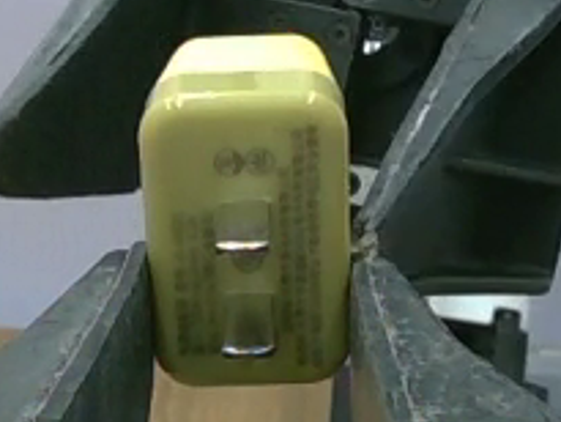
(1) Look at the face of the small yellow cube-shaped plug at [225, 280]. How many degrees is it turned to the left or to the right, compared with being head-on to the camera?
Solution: 0 degrees
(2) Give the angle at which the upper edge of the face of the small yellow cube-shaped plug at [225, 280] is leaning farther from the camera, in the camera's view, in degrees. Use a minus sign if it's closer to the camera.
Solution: -26
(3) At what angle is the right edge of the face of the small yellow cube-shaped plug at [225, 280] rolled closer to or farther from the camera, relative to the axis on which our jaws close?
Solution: farther from the camera by 4 degrees
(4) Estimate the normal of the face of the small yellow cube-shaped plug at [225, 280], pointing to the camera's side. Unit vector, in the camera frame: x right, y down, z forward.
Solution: [0.05, 0.38, -0.92]
